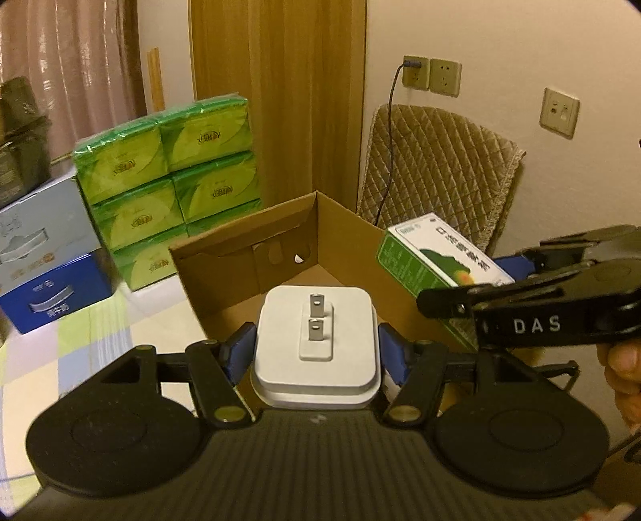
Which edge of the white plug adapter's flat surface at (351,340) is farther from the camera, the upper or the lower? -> upper
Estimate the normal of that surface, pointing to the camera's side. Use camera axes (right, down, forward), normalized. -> (0.01, -0.71, -0.71)
